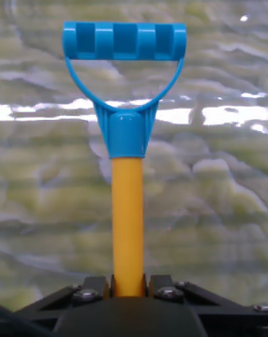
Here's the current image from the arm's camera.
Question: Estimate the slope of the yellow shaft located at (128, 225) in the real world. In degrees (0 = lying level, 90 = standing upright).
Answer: 19°

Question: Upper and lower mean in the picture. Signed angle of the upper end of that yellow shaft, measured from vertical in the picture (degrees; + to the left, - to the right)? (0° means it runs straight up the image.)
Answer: 1

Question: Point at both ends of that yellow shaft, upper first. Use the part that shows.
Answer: (127, 158) and (129, 296)

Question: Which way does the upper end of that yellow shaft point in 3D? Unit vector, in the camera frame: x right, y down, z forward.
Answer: [-0.02, -1.00, 0.06]

